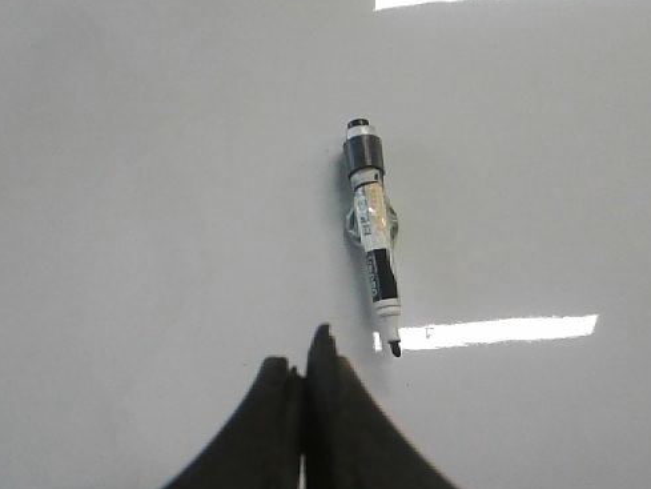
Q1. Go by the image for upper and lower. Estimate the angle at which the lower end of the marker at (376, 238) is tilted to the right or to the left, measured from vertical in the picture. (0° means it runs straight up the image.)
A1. 9° right.

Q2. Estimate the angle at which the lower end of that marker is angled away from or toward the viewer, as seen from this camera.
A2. 13° toward.

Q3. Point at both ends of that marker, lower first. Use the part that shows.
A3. (395, 356) and (356, 119)

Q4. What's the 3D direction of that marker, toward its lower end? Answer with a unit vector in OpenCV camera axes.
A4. x=0.14, y=0.97, z=-0.21

